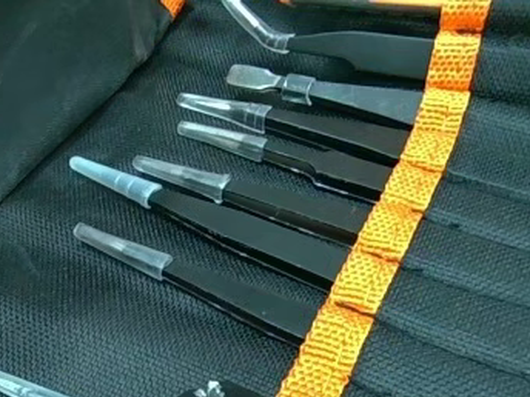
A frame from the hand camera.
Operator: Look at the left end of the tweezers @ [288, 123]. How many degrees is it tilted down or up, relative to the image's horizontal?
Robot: 11 deg up
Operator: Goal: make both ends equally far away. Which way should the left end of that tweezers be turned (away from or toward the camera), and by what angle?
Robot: turn it 16 deg toward the camera
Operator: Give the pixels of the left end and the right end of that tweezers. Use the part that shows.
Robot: [177, 101] and [404, 147]
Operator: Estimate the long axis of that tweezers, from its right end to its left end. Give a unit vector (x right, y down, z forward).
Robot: (-0.93, -0.25, 0.28)
